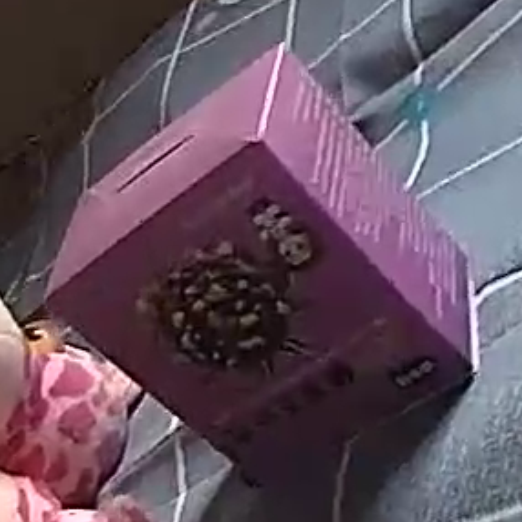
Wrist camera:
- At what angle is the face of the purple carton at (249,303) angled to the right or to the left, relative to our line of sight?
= left by 8 degrees
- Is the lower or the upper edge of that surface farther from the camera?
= lower
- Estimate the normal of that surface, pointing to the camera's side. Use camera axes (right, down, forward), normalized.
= [-0.11, 0.62, -0.78]
